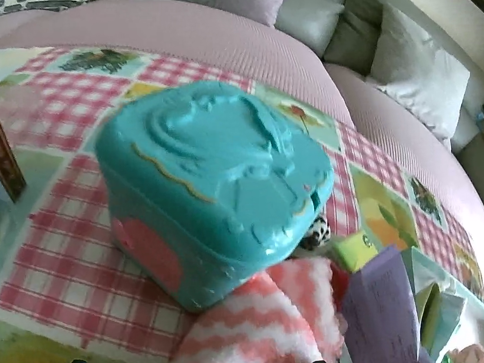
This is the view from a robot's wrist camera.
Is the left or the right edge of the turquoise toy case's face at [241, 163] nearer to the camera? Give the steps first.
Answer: Normal (right, down, forward): (0.37, -0.59, -0.72)
Result: left
